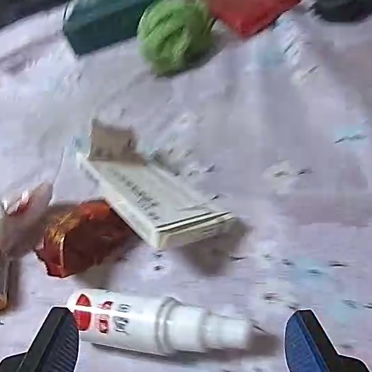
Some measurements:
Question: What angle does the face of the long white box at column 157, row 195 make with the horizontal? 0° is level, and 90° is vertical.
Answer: 34 degrees

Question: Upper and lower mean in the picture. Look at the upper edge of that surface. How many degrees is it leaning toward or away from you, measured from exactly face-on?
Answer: 64 degrees away

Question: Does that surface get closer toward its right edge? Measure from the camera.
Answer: no

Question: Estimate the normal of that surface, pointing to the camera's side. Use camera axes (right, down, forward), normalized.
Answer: [0.15, -0.90, -0.41]

